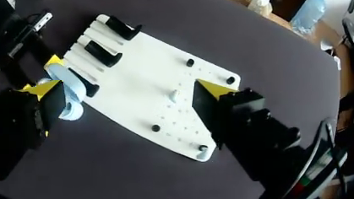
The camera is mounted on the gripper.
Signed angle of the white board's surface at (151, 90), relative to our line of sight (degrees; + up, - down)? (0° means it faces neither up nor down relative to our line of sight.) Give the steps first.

Normal (right, down, forward): [0.19, -0.21, -0.96]
Result: 15

